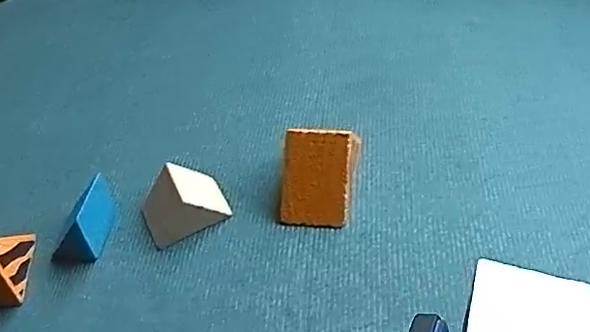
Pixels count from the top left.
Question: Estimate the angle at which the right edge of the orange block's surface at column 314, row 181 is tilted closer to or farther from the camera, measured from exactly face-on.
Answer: 10 degrees closer

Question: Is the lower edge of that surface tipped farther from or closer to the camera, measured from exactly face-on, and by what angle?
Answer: 1 degree closer

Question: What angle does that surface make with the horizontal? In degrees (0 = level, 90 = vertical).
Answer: 45 degrees

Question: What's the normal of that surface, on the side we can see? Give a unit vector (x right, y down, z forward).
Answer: [-0.21, -0.04, -0.98]

